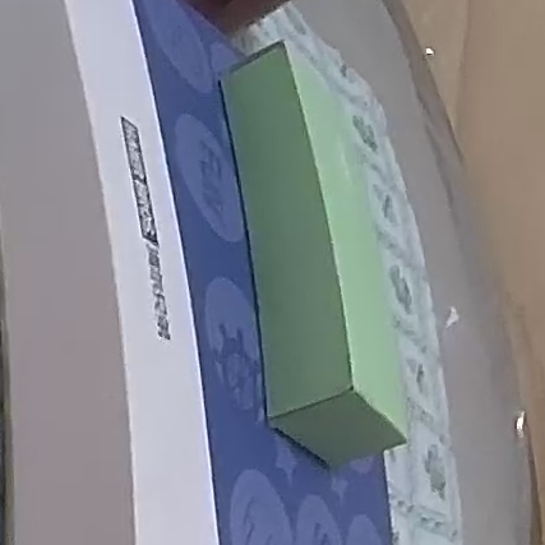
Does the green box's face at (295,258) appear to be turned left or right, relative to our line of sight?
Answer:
Left.
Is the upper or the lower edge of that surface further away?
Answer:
The upper edge.
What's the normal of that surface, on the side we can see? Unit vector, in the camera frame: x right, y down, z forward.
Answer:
(-0.44, -0.41, -0.80)
